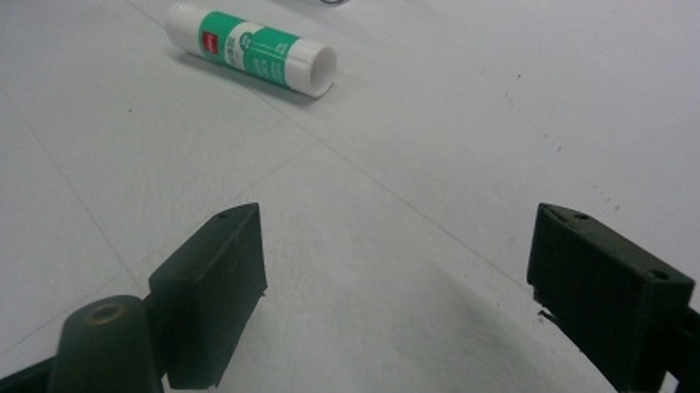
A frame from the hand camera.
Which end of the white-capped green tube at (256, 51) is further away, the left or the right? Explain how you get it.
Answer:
Ends: left (166, 21); right (333, 77)
Axis, right to left (right, down, forward): x=-0.87, y=-0.38, z=0.32
Result: The left end
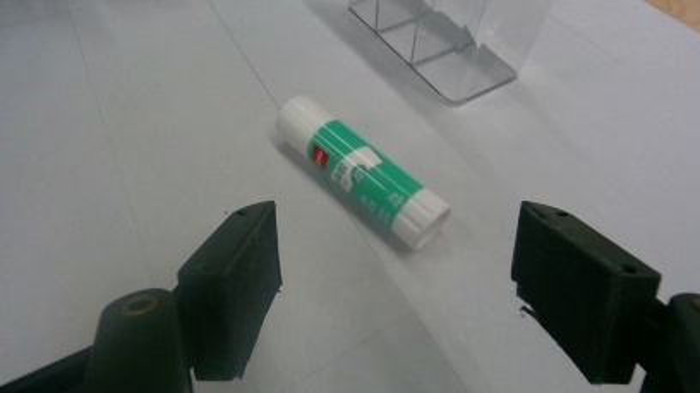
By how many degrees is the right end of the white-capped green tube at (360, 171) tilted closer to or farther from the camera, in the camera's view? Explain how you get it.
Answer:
Ends: right (437, 232); left (281, 108)
Axis, left to right (right, down, forward): x=0.71, y=0.59, z=-0.39
Result: Closer to the camera by 26°
